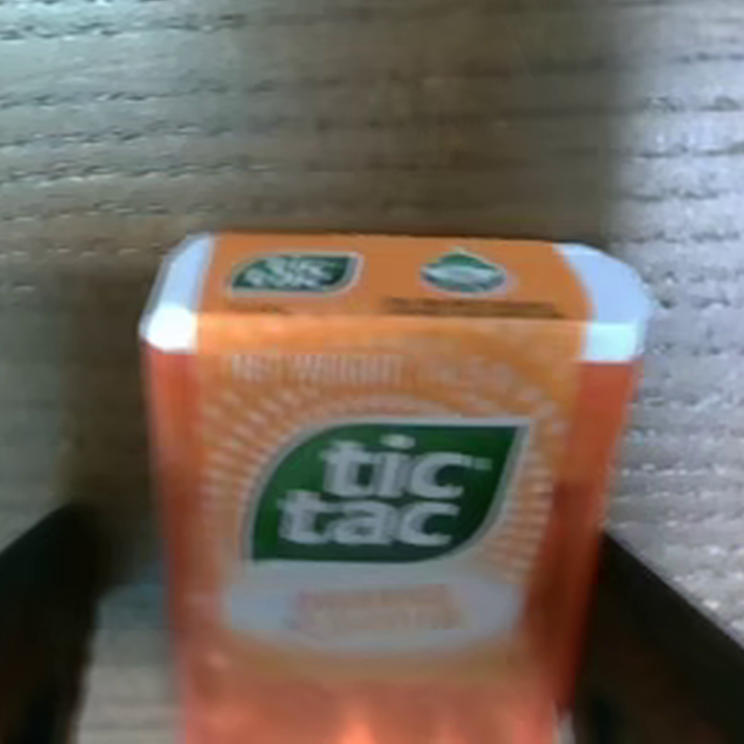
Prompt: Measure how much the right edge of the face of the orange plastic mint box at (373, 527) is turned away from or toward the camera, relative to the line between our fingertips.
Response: 3° away

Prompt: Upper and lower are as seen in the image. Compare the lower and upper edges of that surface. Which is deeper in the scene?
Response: lower

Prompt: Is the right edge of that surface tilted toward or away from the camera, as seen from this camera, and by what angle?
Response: 4° away

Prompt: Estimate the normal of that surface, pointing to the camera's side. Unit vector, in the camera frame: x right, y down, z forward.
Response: (0.05, 0.52, -0.85)

